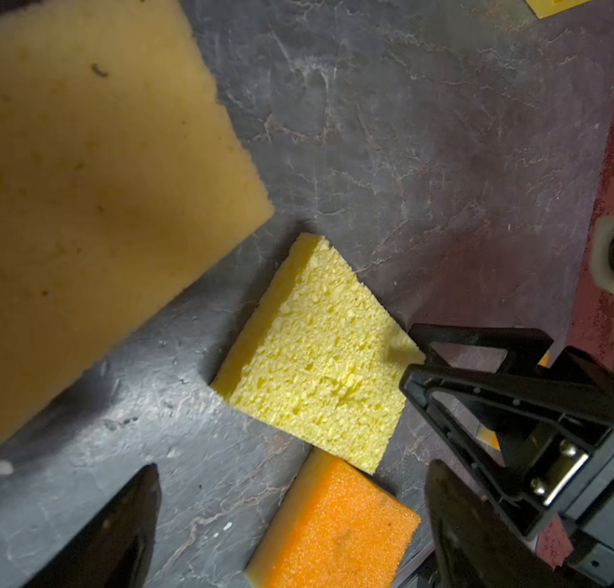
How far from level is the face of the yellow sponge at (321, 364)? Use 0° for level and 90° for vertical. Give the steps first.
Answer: Normal (right, down, forward): [0.64, 0.18, -0.75]
Up: [0.64, 0.18, -0.75]
Result: 0°
